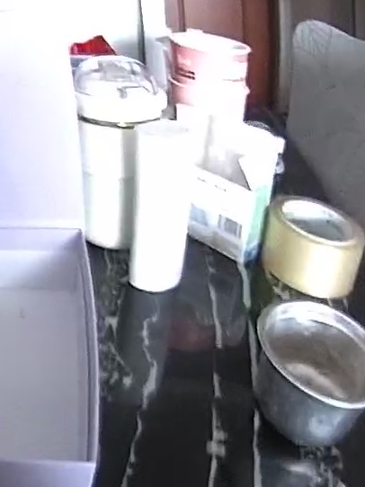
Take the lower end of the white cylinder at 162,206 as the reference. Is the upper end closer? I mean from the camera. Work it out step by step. Ends: upper 168,120; lower 151,292
Axis, lower to upper (right, down, forward): x=0.17, y=-0.88, z=-0.45
Result: Yes.
